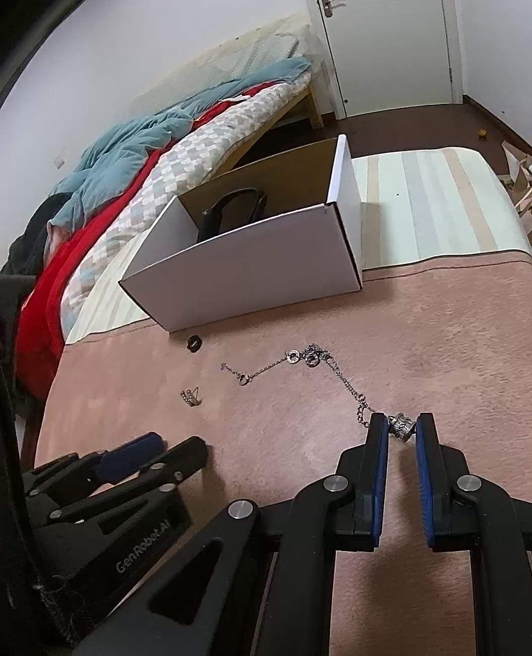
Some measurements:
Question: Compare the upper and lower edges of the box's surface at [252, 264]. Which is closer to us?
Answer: Upper

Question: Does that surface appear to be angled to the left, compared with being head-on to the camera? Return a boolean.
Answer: True

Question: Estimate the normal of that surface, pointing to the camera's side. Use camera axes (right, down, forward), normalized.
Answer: (-0.14, 0.81, -0.57)

